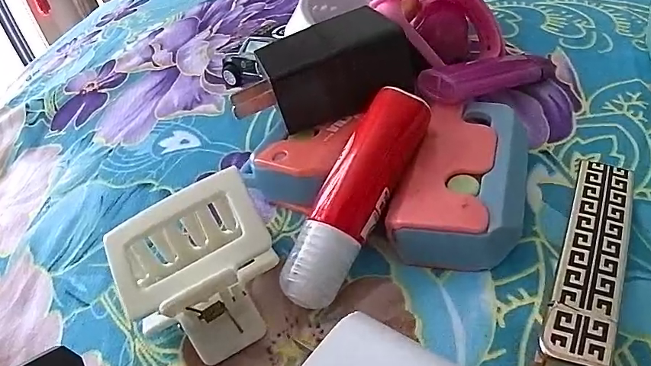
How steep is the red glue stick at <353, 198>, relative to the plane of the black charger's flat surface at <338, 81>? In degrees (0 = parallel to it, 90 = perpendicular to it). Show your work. Ends: upper <410, 93>; lower <300, 306>
Axis, lower to upper (right, down, forward): (0.45, -0.86, 0.24)
Other normal: (0.23, 0.53, -0.81)
Result: 33 degrees
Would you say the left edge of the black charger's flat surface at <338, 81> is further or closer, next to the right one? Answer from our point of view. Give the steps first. Normal (right, down, forward): (0.23, 0.53, -0.81)
Result: closer
